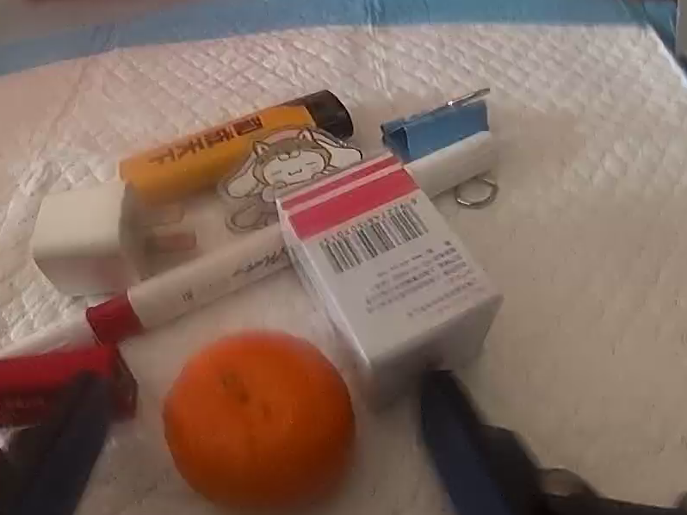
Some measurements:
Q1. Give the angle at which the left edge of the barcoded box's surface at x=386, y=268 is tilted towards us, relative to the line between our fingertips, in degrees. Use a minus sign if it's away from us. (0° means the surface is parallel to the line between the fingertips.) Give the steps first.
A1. Normal (right, down, forward): (-0.05, -0.53, -0.85)
Line between the fingertips: (0.99, 0.00, 0.15)
Result: -10

